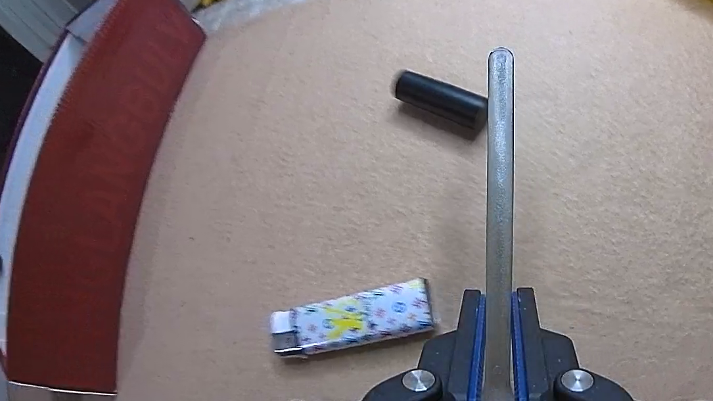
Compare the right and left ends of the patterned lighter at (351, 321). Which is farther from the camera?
left
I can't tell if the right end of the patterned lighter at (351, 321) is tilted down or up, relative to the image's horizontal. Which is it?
up
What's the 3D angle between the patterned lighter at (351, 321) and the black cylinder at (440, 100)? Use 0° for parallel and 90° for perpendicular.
45 degrees
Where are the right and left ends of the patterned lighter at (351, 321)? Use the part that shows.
(433, 302) and (270, 338)
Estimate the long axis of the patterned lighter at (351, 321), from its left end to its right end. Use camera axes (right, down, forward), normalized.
x=0.89, y=-0.29, z=-0.36
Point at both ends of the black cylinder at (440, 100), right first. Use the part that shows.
(487, 119) and (394, 81)
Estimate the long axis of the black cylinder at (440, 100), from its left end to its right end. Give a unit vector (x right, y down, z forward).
x=0.72, y=0.43, z=-0.54
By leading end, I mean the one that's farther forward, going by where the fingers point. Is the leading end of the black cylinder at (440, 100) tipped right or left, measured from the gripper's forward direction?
left
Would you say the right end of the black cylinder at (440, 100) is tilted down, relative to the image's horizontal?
yes
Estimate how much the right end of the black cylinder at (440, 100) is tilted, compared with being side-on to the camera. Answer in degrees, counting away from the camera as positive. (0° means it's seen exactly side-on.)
-29
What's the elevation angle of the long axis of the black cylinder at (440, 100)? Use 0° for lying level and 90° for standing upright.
1 degree
